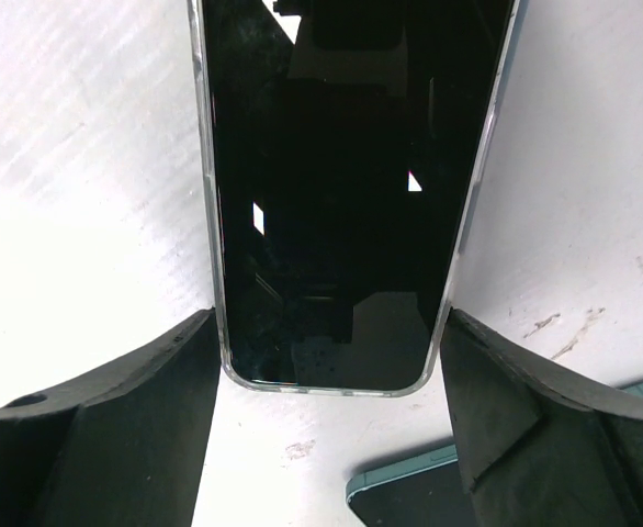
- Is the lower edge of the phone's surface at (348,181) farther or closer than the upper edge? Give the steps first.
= Normal (right, down, forward): x=-0.04, y=0.49, z=-0.87
Result: Farther.
